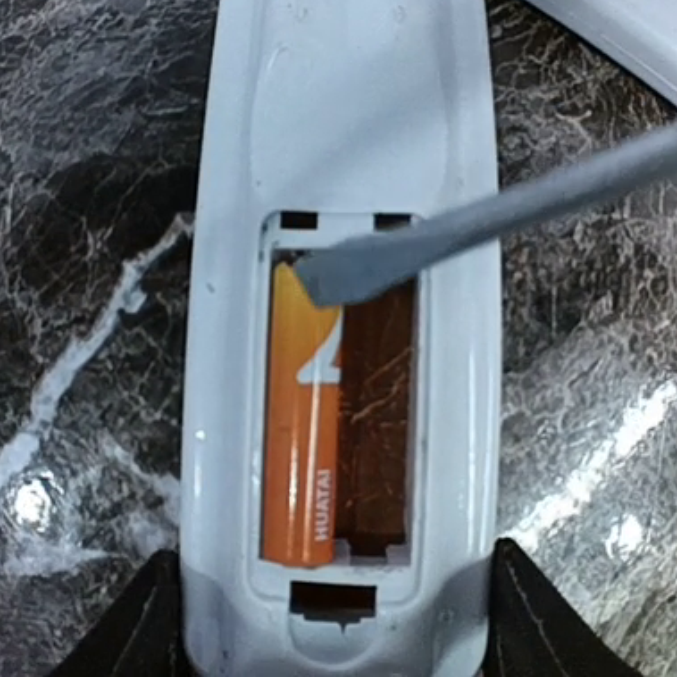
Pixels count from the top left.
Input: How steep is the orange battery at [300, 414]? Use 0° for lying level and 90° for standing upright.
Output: 2°
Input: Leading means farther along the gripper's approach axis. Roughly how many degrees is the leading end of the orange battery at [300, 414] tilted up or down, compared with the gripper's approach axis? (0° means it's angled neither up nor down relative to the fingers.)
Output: 54° up
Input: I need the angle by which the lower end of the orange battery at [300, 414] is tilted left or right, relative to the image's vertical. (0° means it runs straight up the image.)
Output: 2° left
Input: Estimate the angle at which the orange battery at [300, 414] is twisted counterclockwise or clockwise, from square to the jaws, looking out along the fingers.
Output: 3° clockwise
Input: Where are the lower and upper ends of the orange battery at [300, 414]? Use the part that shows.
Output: [296, 565] and [305, 263]
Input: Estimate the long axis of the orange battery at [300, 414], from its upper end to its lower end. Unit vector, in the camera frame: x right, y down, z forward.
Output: (-0.02, 1.00, -0.07)
